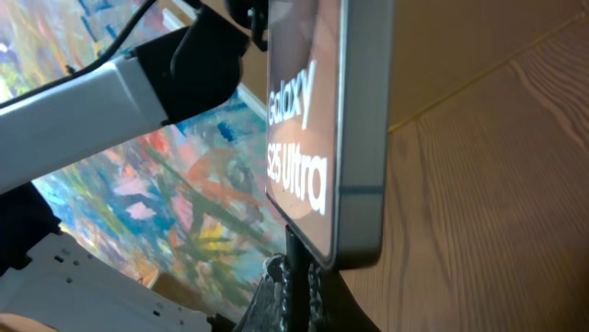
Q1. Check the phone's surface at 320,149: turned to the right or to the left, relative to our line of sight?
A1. To the left.

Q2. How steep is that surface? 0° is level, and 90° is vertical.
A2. 41 degrees.

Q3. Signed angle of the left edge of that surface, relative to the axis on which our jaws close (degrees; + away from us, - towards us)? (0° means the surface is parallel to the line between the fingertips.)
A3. 77

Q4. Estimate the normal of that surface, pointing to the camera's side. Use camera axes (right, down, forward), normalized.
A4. (-0.97, -0.02, -0.23)

